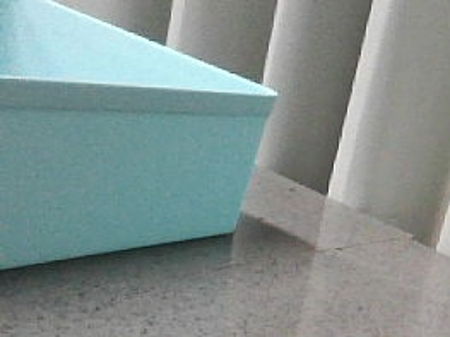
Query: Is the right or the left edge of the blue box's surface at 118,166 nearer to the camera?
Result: Left
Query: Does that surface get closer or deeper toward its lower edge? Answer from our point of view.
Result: Deeper
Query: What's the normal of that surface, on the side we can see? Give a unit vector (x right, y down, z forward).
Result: x=0.74, y=0.39, z=-0.54
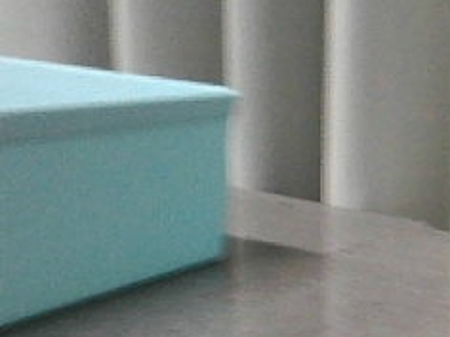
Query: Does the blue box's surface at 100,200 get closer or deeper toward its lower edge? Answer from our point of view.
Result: Deeper
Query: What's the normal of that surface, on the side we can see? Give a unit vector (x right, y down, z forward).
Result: x=0.80, y=0.20, z=-0.57
